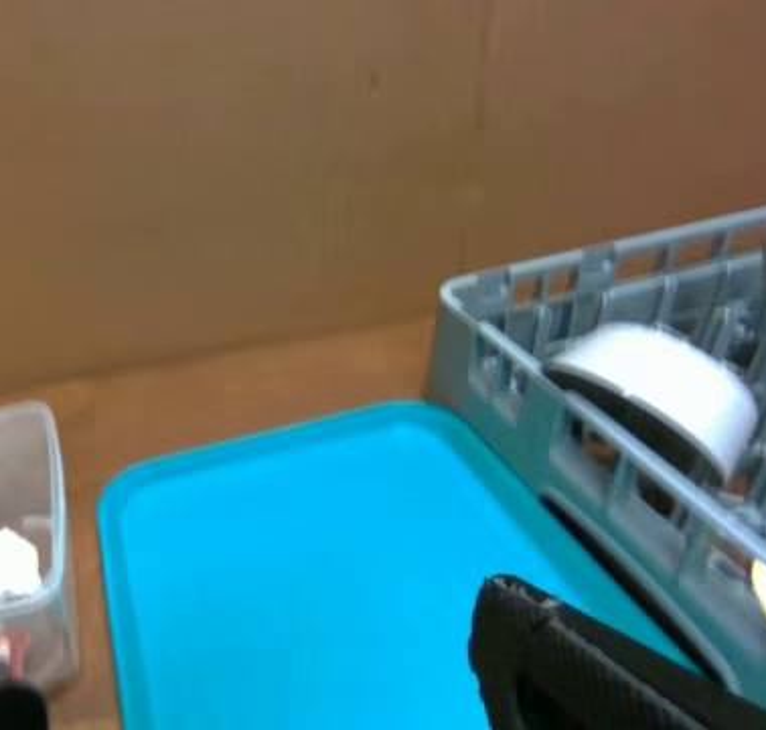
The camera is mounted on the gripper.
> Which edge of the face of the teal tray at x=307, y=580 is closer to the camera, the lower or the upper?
lower
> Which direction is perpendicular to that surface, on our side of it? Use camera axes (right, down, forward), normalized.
[0.02, -0.83, -0.56]
